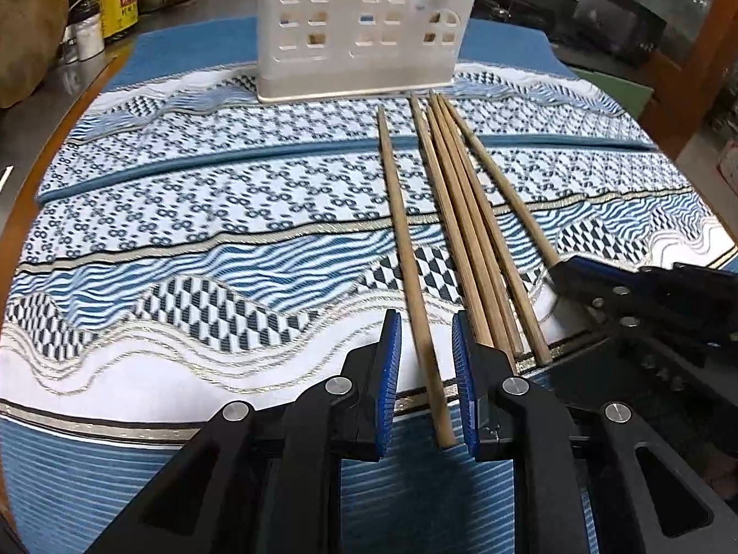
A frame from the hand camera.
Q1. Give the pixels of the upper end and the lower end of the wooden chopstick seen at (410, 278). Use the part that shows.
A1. (378, 106) and (447, 447)

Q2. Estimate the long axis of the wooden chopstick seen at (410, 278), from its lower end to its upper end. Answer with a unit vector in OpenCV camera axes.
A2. x=-0.11, y=-0.86, z=0.50

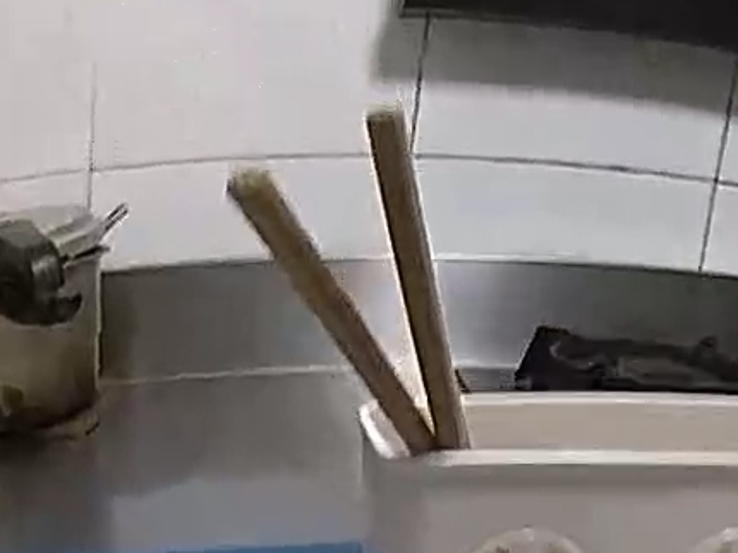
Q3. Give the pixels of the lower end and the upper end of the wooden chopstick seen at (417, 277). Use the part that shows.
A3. (456, 449) and (382, 107)

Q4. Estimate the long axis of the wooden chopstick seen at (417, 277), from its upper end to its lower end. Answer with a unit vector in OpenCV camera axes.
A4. x=0.23, y=0.84, z=0.50

